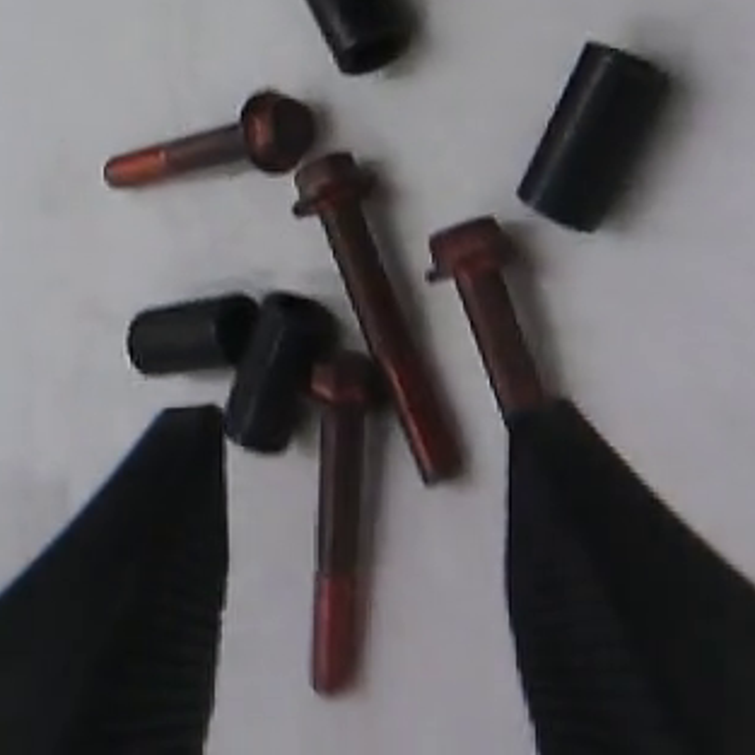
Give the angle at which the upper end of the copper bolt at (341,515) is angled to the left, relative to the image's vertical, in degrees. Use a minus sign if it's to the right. -2
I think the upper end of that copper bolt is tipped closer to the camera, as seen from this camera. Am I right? yes
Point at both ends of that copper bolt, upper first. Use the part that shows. (346,353) and (335,694)
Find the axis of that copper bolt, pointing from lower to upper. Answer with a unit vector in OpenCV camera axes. (0.04, -0.95, -0.31)
